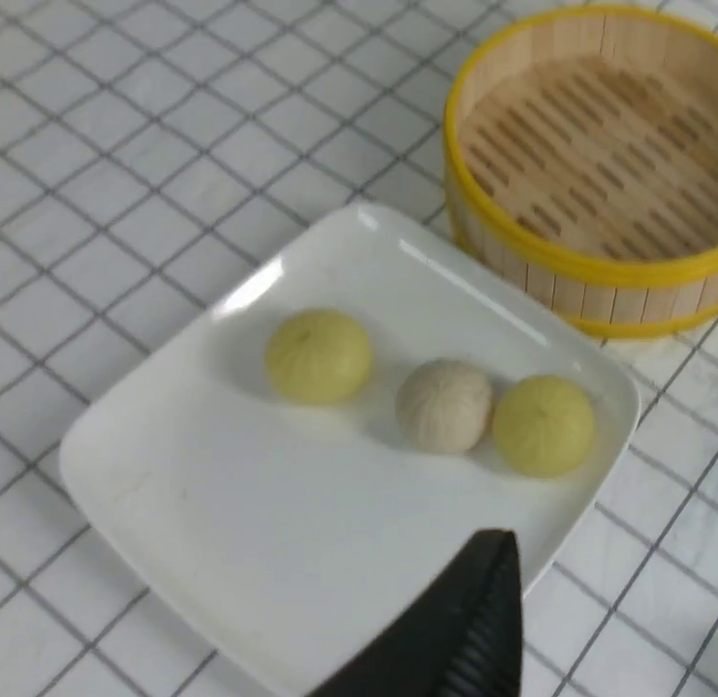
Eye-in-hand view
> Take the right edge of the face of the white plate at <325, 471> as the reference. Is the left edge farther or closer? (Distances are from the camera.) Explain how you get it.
Normal (right, down, forward): (-0.13, -0.53, -0.84)
Result: Farther.
